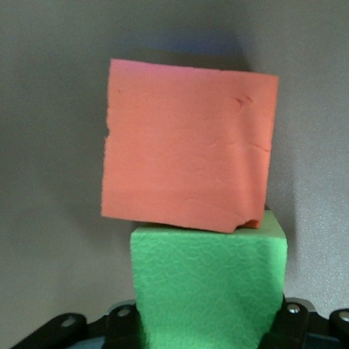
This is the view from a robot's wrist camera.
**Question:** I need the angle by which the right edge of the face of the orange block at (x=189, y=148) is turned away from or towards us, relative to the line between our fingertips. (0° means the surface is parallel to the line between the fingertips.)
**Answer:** 3° towards.

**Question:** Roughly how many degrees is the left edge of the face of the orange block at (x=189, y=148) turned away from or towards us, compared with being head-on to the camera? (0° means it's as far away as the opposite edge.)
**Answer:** 12° away.

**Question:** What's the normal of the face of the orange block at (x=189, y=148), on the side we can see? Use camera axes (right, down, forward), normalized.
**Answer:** x=-0.25, y=0.05, z=-0.97

